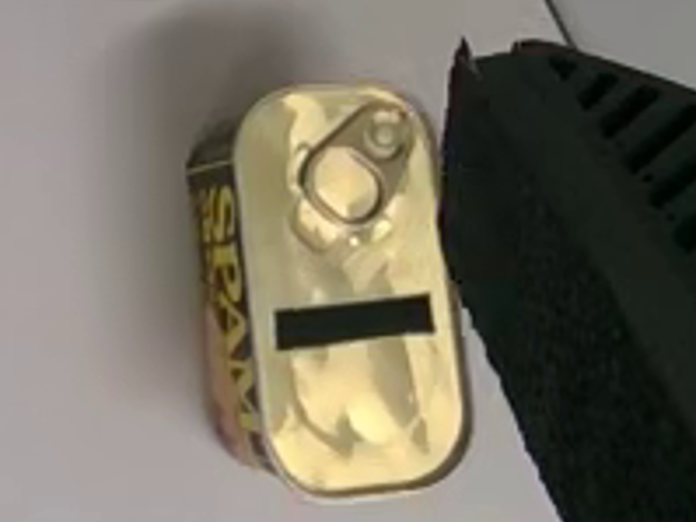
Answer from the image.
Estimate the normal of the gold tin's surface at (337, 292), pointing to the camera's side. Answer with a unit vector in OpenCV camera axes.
x=0.28, y=-0.14, z=-0.95
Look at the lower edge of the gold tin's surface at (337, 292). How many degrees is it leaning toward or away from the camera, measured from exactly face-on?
toward by 7°
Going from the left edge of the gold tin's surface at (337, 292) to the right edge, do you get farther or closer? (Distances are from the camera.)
farther
